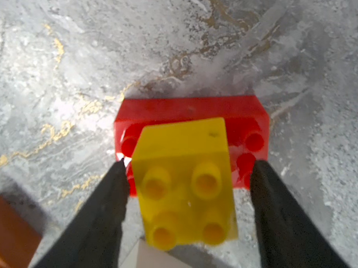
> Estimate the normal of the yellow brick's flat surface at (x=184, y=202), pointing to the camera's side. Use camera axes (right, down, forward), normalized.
(-0.07, 0.37, -0.93)
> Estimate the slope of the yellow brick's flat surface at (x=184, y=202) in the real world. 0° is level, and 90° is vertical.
11 degrees.
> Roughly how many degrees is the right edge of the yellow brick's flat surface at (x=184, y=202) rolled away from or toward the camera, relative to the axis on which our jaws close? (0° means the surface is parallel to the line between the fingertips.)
Toward by 1 degree.
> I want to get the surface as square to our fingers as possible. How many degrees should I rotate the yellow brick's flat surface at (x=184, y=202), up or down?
Turn it down by 26 degrees.
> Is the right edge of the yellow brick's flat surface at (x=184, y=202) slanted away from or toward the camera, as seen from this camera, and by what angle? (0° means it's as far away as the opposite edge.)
Toward by 3 degrees.
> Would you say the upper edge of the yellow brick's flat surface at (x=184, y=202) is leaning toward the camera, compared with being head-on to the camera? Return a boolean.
True
